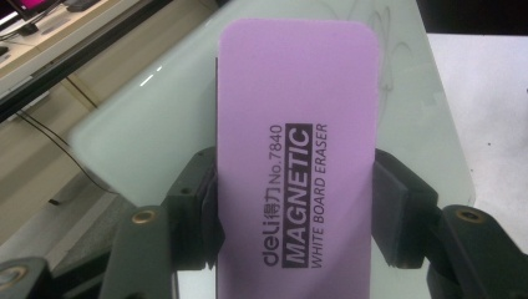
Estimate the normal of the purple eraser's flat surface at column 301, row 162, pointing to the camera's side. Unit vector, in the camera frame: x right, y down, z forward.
[0.04, 0.03, -1.00]
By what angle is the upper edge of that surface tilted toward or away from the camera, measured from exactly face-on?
4 degrees toward
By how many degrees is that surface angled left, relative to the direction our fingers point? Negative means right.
-2
